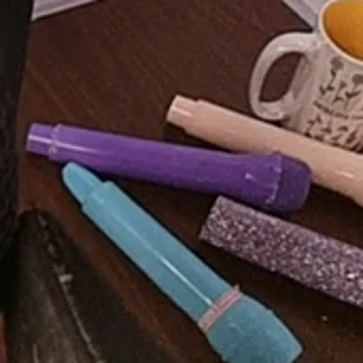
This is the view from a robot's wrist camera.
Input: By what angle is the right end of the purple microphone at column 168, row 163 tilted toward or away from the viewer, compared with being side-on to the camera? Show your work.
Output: Ends: right column 310, row 186; left column 28, row 134
Axis, left to right (right, down, forward): (0.98, 0.21, 0.03)
Result: 0°
